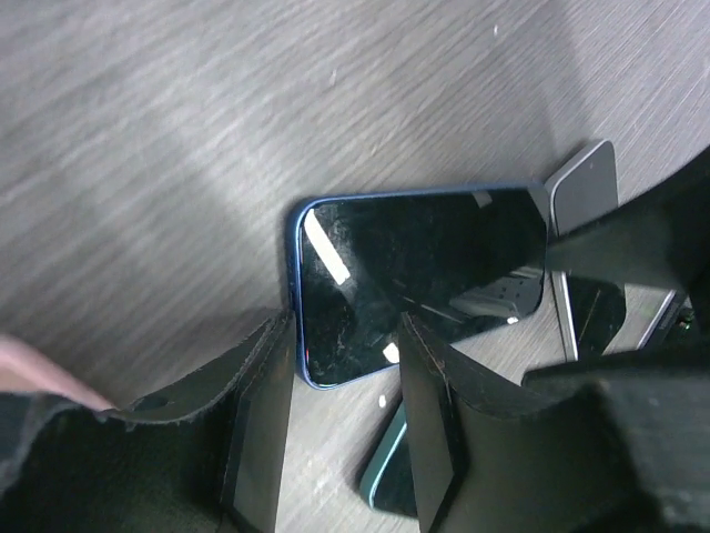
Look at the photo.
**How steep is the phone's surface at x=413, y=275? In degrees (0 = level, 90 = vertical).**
2 degrees

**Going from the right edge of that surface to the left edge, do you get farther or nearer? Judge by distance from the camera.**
Nearer

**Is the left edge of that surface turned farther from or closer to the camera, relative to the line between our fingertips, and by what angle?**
34 degrees closer

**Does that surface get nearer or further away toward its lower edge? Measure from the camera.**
Further away

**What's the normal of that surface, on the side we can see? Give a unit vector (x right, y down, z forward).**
(0.57, 0.16, -0.80)

